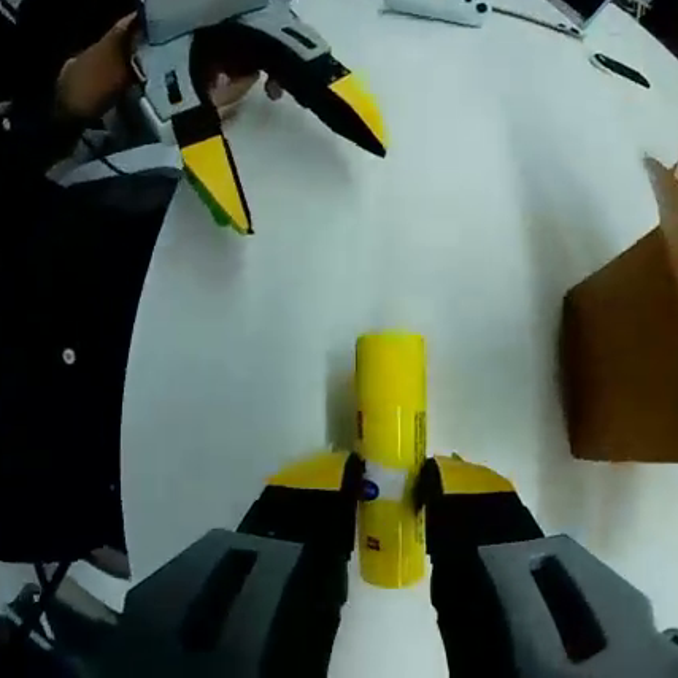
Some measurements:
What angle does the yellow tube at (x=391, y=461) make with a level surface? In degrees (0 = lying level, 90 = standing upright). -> 6°
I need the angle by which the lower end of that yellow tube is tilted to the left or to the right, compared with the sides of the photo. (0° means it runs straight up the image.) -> 0°
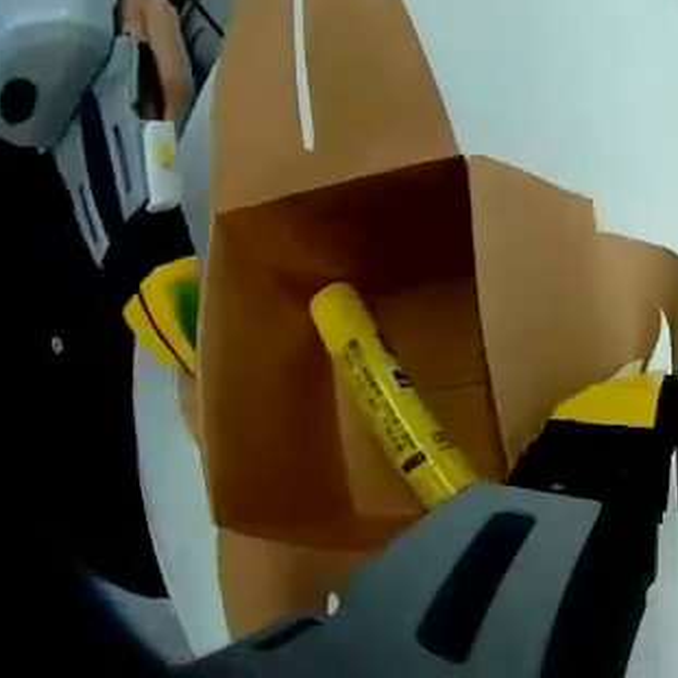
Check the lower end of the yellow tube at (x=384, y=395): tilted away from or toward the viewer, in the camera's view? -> Toward the viewer
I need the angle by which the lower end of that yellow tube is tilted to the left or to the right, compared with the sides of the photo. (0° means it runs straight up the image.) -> 32° to the right
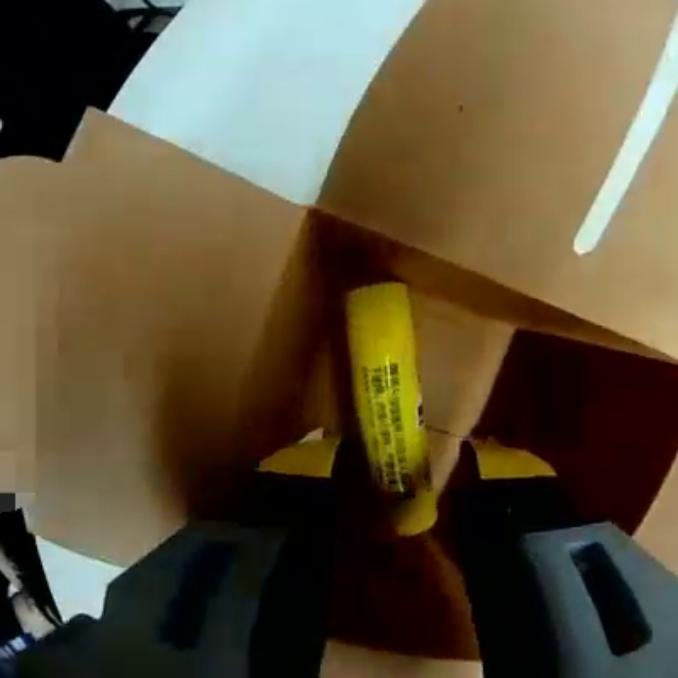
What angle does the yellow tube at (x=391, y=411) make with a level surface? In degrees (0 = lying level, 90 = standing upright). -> 1°
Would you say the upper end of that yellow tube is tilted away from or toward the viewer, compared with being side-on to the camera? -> Toward the viewer
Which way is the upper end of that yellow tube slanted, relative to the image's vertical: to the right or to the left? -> To the left
